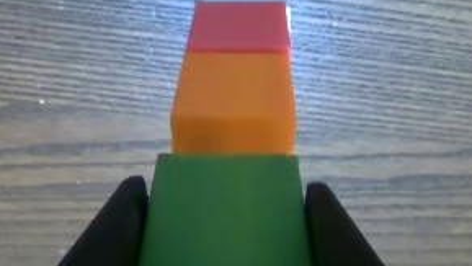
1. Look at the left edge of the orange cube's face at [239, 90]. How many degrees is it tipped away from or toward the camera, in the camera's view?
away from the camera by 2°
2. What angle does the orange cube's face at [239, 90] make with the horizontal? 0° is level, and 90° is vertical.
87°
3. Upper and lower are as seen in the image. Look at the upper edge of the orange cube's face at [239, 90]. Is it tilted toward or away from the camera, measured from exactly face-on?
away from the camera
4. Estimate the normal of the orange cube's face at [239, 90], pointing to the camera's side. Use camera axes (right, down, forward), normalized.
(-0.03, -0.75, -0.66)
